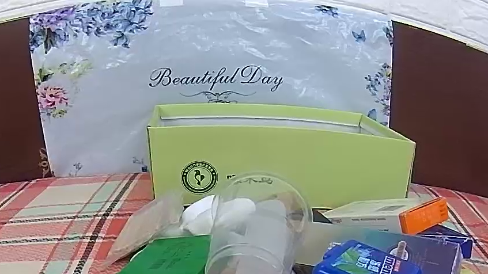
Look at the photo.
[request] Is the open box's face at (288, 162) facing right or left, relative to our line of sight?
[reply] right
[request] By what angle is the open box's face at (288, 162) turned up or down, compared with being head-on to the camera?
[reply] down by 18°
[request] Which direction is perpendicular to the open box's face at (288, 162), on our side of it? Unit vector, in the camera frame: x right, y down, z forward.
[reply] x=0.13, y=0.24, z=-0.96
